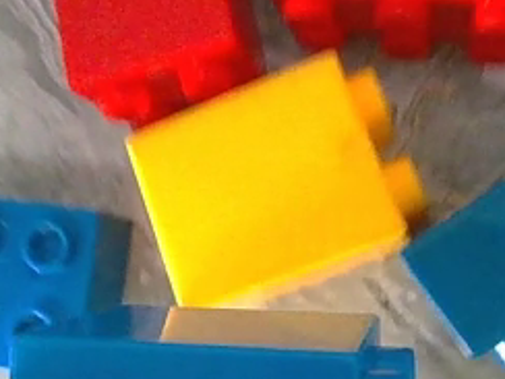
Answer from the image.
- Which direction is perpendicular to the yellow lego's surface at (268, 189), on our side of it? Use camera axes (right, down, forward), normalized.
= [-0.21, -0.12, -0.97]
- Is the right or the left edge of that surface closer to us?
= the right edge
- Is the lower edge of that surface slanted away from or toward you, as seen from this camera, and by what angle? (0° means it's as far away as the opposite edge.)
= 7° toward me
